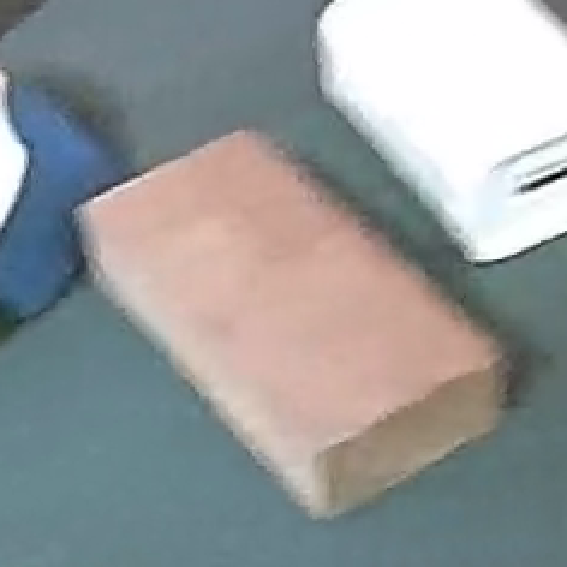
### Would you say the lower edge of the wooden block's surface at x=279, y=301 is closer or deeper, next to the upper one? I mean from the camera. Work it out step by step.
Normal (right, down, forward): [-0.12, -0.71, -0.69]
Result: Closer

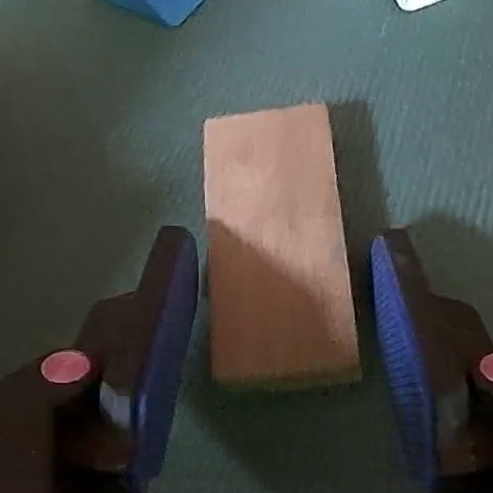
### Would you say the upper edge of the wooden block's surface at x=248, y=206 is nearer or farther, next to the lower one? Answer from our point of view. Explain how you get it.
Normal (right, down, forward): [-0.18, -0.38, -0.91]
Result: Farther

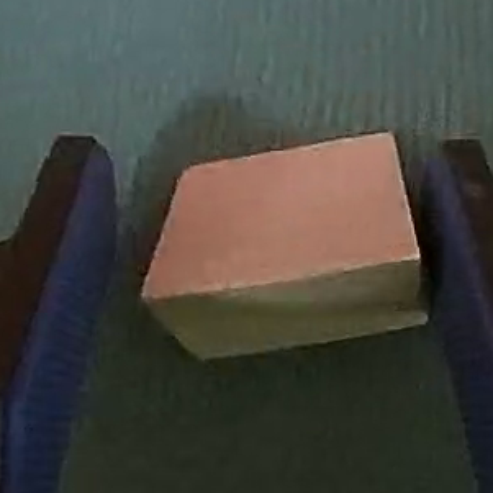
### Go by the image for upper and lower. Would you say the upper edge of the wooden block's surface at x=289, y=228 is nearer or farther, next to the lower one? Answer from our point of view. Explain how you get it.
Normal (right, down, forward): [-0.23, -0.63, -0.75]
Result: Farther

